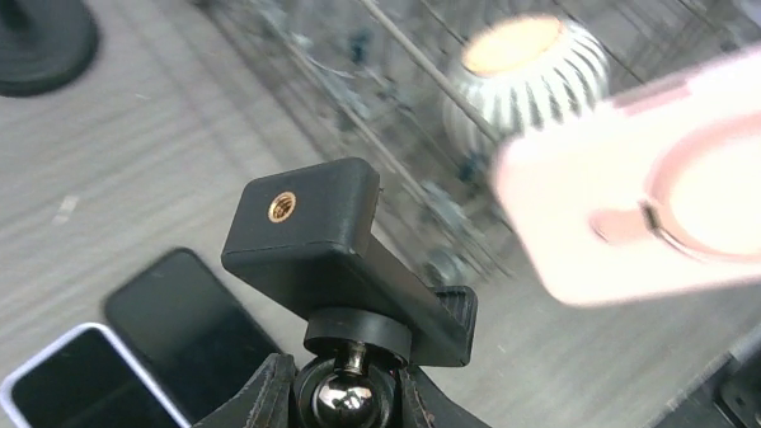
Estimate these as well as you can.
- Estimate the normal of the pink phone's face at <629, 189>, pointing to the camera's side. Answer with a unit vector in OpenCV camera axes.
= (-0.38, 0.51, -0.77)
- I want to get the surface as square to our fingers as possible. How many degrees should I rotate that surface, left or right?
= Turn it 25° right
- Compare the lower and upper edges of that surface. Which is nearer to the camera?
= Upper
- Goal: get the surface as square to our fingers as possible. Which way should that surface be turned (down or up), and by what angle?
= Turn it 5° down
